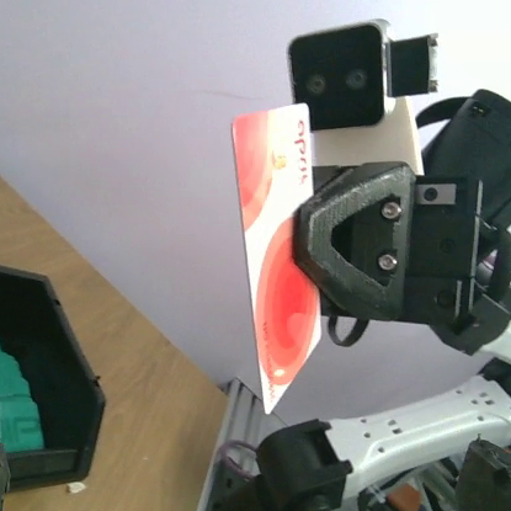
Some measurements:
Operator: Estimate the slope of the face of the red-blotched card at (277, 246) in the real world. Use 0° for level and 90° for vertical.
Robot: 46 degrees
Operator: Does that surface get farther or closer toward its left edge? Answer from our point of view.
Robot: closer
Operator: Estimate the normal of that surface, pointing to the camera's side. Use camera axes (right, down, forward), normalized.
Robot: [0.89, 0.04, -0.45]
